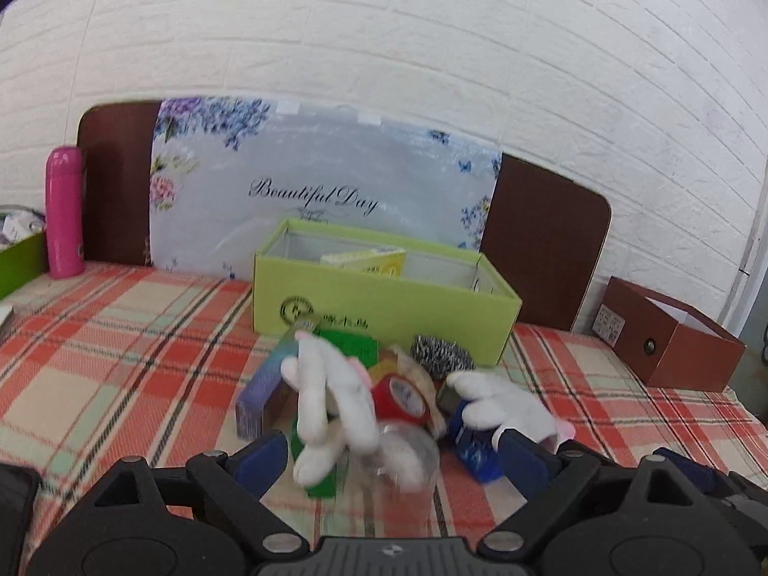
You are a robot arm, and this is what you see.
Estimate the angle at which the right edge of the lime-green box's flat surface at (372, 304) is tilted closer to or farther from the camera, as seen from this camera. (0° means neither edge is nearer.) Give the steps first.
Normal (right, down, forward): x=0.03, y=0.41, z=-0.91
Result: 0 degrees.

